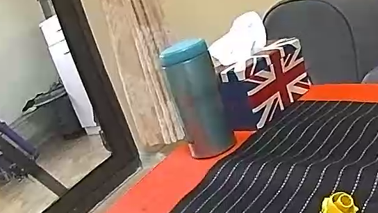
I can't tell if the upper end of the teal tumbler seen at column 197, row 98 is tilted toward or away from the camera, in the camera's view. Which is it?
Toward
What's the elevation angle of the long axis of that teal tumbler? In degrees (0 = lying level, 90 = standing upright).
89 degrees
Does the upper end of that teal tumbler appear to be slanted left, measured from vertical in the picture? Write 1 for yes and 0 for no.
1
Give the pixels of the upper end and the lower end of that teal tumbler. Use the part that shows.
column 179, row 41 and column 215, row 155
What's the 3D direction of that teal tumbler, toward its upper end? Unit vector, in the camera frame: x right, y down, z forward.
(-0.31, -0.91, -0.27)
